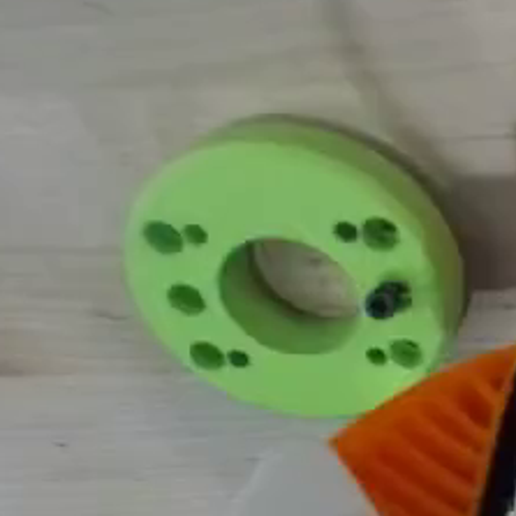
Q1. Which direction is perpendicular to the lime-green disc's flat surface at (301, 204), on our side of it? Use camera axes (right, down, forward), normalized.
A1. x=-0.37, y=0.47, z=-0.80

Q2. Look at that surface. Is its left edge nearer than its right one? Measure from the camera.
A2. nope

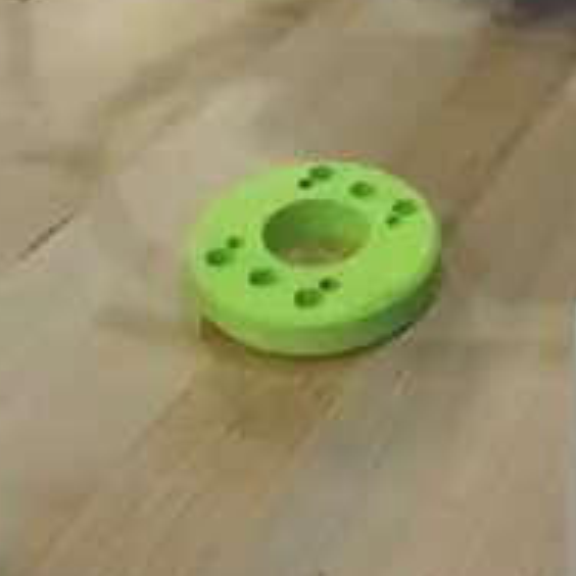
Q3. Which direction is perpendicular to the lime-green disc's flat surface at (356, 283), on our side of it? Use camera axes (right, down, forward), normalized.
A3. x=-0.08, y=-0.73, z=-0.68

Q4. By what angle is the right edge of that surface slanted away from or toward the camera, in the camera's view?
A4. toward by 3 degrees

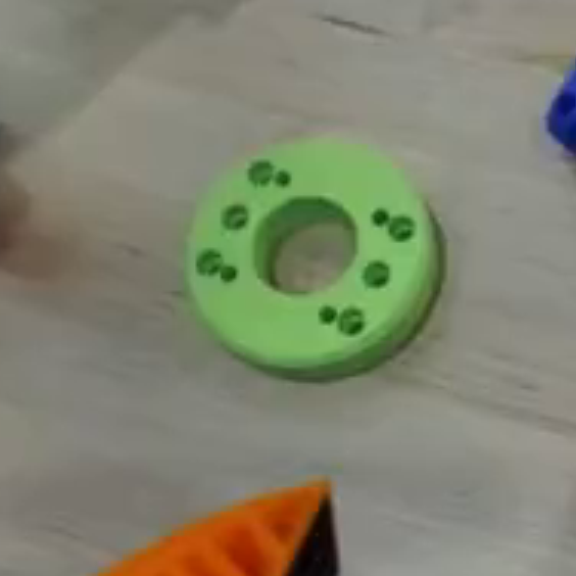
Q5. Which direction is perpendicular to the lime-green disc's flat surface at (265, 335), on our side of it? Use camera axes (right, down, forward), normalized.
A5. x=-0.29, y=-0.38, z=-0.88

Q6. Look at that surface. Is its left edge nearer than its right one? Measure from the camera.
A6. nope

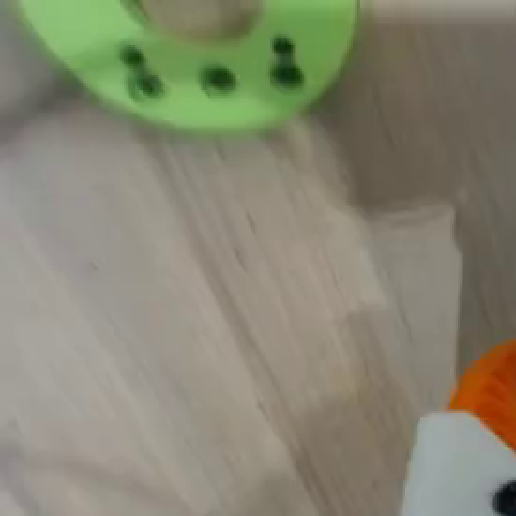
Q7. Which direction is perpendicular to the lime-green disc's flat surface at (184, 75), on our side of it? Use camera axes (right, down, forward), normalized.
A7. x=-0.09, y=0.33, z=-0.94

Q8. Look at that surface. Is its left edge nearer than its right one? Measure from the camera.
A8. nope

